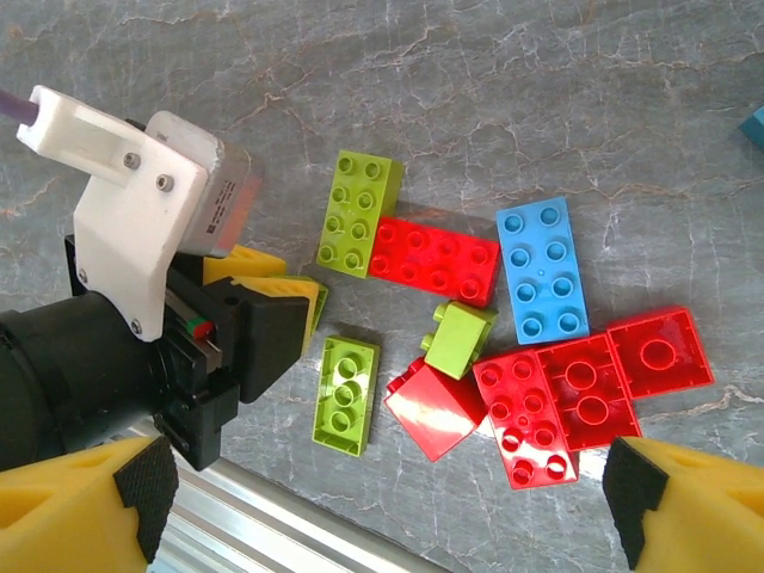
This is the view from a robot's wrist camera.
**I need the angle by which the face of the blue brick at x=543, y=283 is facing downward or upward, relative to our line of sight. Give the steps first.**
Normal (right, down, forward): x=-0.40, y=0.06, z=-0.91
Result: down by 3 degrees

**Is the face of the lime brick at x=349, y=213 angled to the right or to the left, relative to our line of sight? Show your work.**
Normal (right, down, forward): x=-0.40, y=0.06, z=-0.91
Result: left

